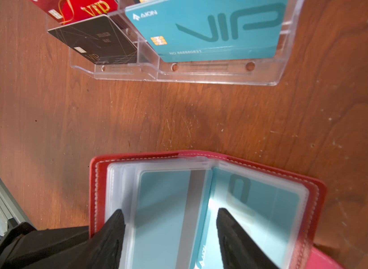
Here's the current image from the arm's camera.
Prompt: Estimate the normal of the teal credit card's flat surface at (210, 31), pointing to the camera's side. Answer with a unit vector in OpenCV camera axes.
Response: (-0.23, 0.97, -0.08)

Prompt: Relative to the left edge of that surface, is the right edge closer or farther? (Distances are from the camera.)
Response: closer

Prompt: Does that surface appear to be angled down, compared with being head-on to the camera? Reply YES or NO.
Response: YES

